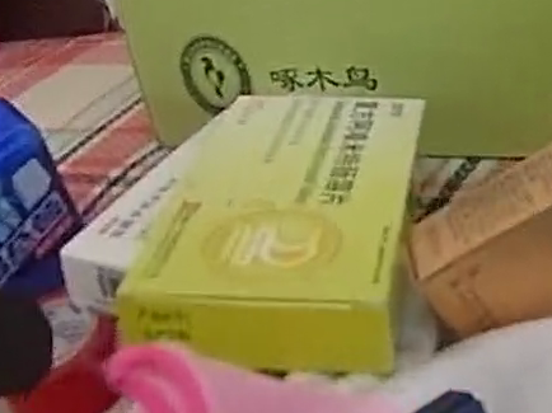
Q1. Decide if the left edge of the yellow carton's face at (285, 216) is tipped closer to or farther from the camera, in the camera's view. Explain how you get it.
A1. Normal (right, down, forward): [-0.11, -0.88, -0.46]
Result: farther from the camera

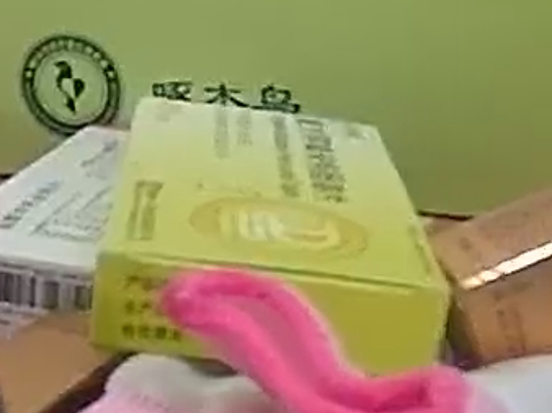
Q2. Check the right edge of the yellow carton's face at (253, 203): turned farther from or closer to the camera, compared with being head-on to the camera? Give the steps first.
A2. Normal (right, down, forward): [0.14, -0.94, -0.32]
Result: farther from the camera

